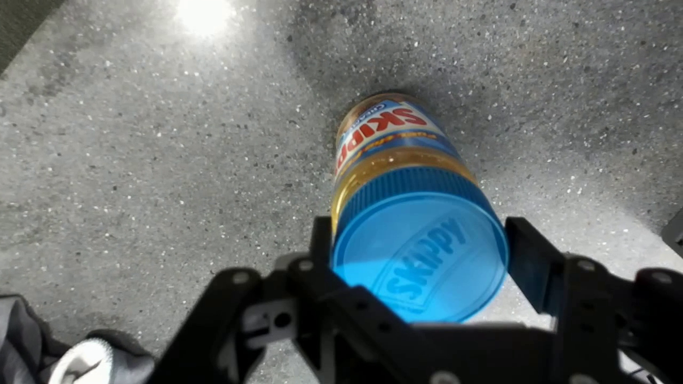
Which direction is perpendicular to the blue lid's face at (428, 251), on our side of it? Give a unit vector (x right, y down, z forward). x=-0.07, y=0.31, z=-0.95
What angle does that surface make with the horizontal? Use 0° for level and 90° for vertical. 11 degrees.
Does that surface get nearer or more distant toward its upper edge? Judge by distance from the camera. Nearer.
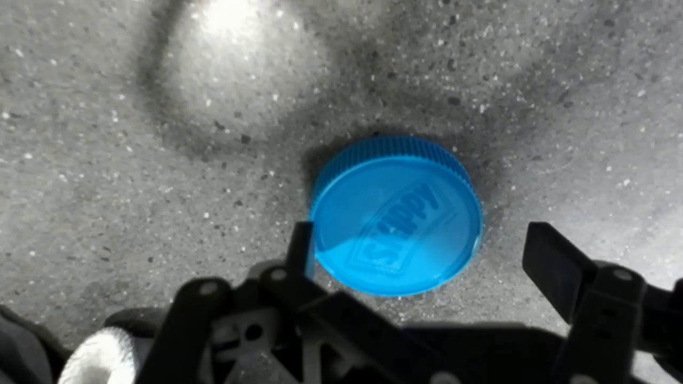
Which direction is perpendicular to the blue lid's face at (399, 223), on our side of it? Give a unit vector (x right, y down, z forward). x=-0.02, y=0.51, z=-0.86
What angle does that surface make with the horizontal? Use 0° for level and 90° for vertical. 1 degree.
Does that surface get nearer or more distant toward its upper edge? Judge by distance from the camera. Nearer.
